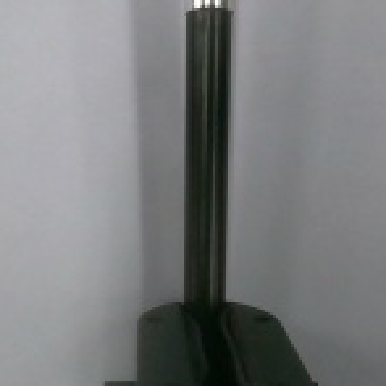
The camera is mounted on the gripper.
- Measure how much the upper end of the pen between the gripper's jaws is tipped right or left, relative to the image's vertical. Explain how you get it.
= Ends: upper (211, 0); lower (202, 305)
Result: right by 2°
